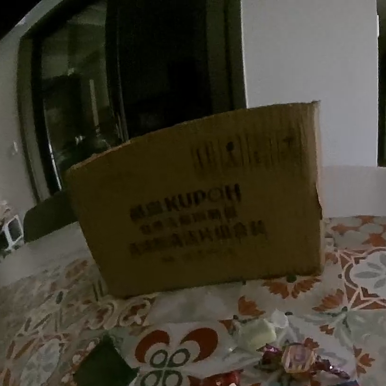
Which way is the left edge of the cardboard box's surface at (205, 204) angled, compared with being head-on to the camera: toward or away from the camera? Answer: Away.
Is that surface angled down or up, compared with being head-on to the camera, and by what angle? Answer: Down by 23 deg.
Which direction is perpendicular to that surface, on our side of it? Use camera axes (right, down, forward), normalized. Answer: [-0.29, 0.33, -0.90]
